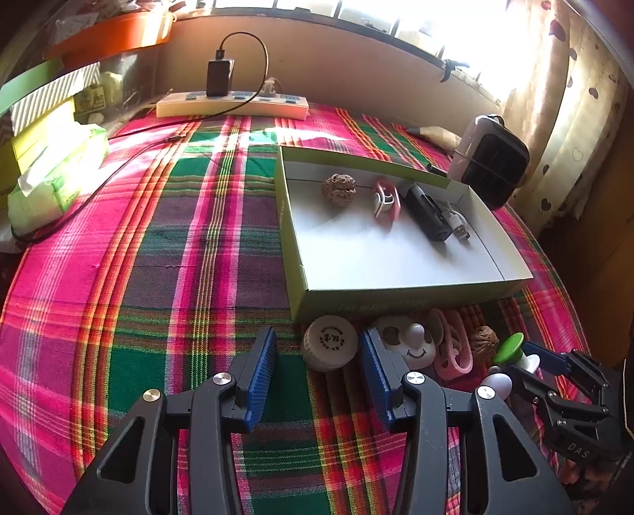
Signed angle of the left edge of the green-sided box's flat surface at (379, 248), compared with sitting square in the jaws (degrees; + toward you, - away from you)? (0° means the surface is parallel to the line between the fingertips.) 13
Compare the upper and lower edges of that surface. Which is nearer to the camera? the lower edge
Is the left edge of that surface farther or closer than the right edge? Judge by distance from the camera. closer
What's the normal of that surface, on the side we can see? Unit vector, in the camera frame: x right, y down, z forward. x=0.24, y=-0.61, z=-0.75
